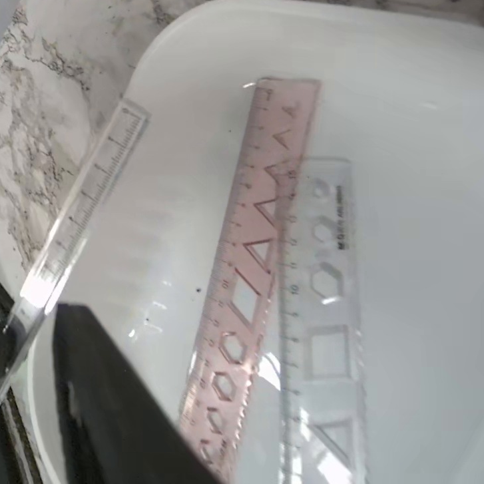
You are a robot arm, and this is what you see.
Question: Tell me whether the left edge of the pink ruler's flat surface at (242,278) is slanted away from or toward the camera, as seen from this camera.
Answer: Away

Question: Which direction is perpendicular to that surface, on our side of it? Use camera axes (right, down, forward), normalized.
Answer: x=-0.53, y=-0.08, z=-0.84

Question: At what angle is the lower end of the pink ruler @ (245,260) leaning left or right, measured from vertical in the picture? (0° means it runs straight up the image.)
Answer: Left by 13°

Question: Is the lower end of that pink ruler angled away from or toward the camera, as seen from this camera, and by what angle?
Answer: Away by 7°

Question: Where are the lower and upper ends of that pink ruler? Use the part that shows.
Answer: (200,465) and (286,76)

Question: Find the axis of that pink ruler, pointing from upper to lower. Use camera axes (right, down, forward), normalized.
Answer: x=-0.27, y=0.96, z=0.08

